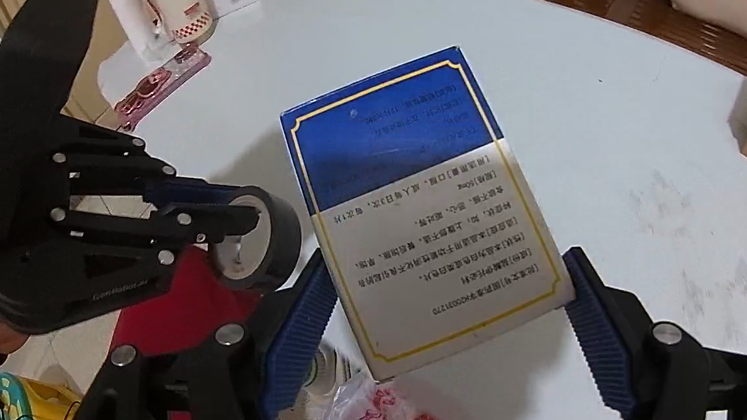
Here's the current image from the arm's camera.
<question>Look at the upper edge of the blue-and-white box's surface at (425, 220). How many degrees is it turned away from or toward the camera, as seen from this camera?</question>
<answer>Away by 7 degrees</answer>
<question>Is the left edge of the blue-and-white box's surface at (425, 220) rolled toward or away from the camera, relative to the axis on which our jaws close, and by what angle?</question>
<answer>0 degrees</answer>
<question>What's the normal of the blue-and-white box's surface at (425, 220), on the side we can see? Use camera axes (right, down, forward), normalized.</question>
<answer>x=-0.19, y=-0.15, z=-0.97</answer>
